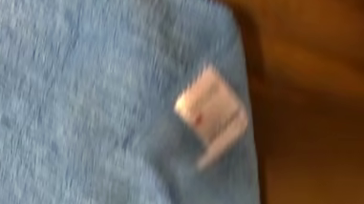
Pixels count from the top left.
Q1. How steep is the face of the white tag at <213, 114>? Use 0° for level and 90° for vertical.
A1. 0°

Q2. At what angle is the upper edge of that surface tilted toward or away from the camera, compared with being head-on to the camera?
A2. away by 1°

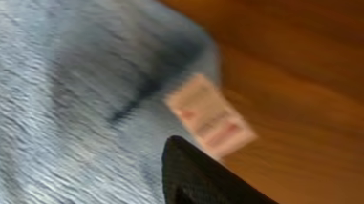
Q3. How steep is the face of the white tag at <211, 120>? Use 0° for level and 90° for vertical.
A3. 0°

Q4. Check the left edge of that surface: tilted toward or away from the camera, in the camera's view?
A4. toward

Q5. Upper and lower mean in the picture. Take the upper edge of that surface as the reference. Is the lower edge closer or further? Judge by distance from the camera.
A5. further

